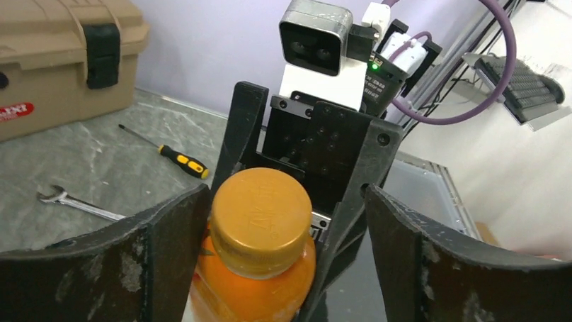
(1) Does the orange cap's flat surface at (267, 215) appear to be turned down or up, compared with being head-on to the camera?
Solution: up
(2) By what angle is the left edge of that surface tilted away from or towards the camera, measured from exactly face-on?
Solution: 6 degrees towards
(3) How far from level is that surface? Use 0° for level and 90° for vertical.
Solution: 13 degrees
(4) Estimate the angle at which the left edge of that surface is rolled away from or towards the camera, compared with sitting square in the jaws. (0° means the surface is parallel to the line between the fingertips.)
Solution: 10 degrees towards
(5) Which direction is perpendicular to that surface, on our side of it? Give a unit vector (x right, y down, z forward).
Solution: x=0.14, y=-0.66, z=-0.74
